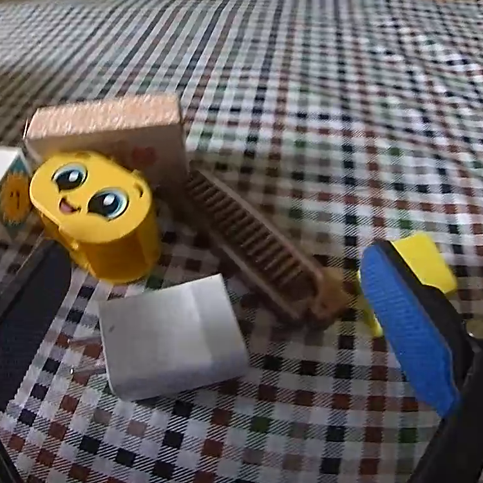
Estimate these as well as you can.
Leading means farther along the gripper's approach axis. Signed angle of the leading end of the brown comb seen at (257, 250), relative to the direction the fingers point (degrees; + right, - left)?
-40

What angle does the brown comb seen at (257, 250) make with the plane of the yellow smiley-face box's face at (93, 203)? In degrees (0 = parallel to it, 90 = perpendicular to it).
0°

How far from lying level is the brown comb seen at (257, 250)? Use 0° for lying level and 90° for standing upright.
1°

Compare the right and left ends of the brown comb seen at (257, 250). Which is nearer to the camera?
right

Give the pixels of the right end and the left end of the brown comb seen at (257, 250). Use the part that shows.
(334, 321) and (182, 177)

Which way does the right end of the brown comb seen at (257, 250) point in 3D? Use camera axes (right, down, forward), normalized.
x=0.65, y=0.63, z=-0.42

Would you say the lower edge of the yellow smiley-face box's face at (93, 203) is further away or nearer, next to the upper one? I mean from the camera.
nearer

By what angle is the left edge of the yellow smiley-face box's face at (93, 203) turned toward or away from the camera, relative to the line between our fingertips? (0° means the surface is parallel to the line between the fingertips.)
3° away

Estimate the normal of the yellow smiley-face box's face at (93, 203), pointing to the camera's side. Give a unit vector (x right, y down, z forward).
x=0.00, y=-0.56, z=-0.83

